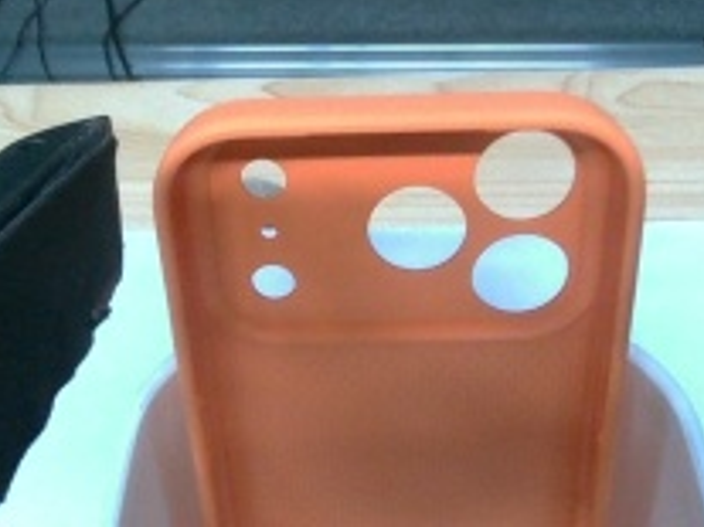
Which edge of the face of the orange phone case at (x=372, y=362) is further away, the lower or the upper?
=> Lower.
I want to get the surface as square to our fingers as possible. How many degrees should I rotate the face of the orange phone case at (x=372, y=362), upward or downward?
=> Turn it up by 1°.
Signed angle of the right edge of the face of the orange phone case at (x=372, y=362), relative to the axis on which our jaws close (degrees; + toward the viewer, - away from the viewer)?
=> 1
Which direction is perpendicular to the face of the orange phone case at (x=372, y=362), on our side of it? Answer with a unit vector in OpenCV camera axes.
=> [-0.02, 0.50, -0.86]
